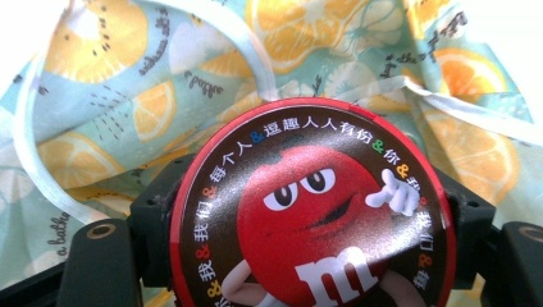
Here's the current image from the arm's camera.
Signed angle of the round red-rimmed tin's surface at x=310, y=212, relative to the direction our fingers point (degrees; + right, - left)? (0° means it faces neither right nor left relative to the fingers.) 3
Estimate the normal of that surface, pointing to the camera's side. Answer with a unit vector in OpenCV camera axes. (0.04, -0.18, -0.98)
